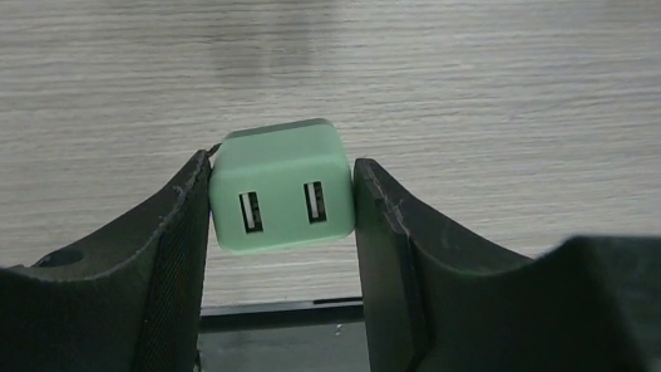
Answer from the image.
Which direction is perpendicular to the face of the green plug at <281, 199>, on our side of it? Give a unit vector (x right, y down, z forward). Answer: [0.09, 0.33, -0.94]
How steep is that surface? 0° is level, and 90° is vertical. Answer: 18 degrees
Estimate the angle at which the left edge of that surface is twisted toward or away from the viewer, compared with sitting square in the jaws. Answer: Toward by 1 degree
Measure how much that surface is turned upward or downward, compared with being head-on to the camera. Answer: Down by 21 degrees
